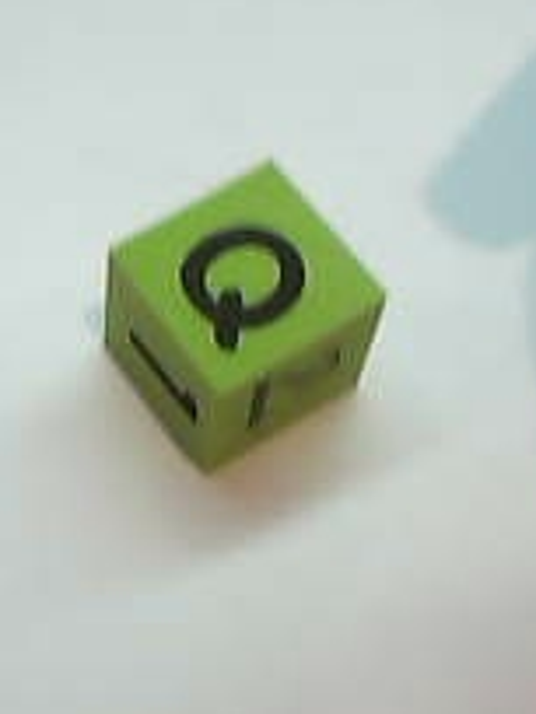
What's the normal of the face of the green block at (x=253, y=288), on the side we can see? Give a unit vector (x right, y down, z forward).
(0.09, -0.44, -0.89)

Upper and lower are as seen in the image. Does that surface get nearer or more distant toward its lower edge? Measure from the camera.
Nearer.

